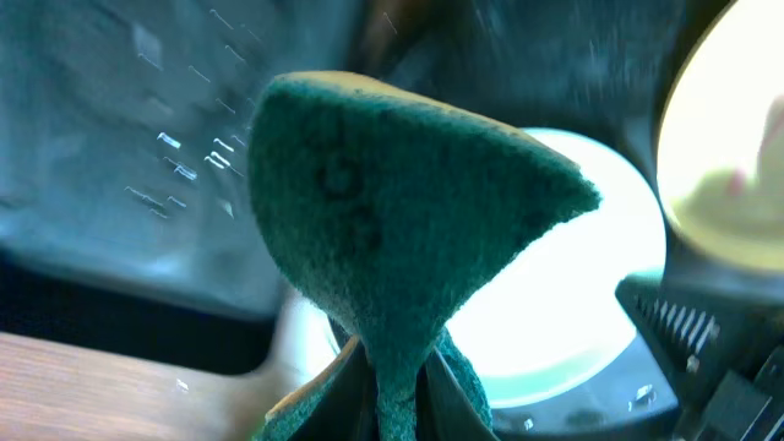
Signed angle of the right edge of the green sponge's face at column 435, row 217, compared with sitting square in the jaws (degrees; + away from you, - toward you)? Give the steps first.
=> Normal (right, down, forward): x=0.04, y=0.25, z=-0.97
Line between the fingertips: x=1.00, y=0.01, z=-0.01
Result: 3
